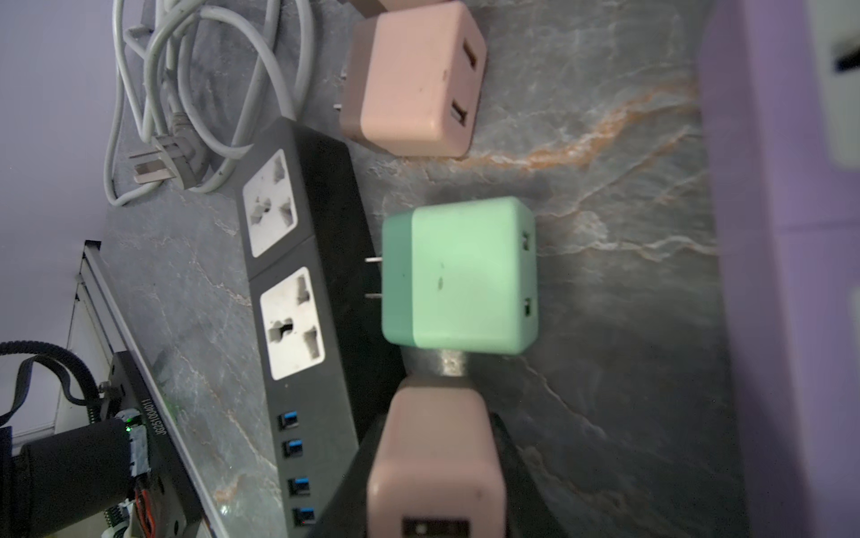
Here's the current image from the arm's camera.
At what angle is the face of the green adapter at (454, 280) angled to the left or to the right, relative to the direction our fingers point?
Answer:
32° to the left
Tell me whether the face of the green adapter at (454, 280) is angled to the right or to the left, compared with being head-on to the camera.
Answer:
To the left
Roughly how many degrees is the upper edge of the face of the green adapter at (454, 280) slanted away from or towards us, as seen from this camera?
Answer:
0°
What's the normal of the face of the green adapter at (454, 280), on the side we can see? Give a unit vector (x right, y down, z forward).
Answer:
[-0.47, -0.04, -0.88]
